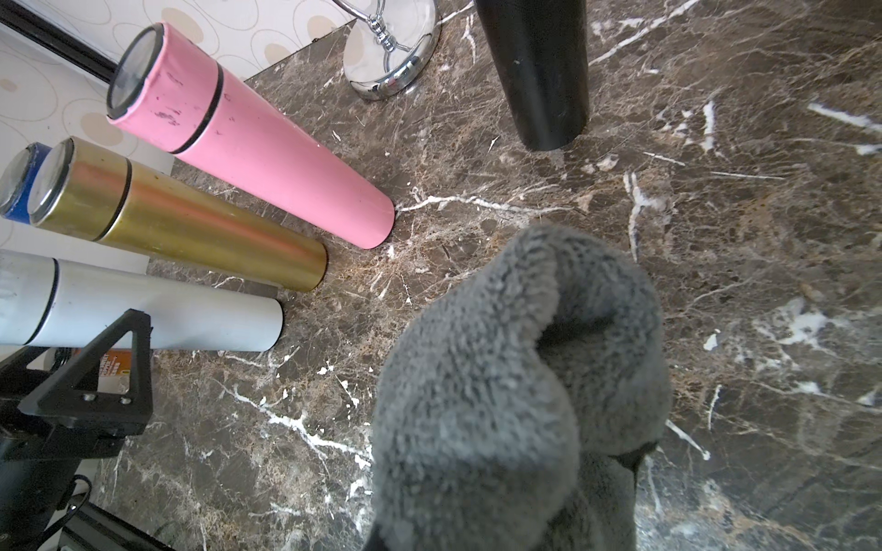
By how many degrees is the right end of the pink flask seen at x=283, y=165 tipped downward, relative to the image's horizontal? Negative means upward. 31
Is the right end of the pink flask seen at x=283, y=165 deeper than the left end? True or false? True.
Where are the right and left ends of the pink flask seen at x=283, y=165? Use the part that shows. x=390, y=230 and x=118, y=65
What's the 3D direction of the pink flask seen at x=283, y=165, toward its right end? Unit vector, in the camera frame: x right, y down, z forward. [0.43, 0.20, 0.88]
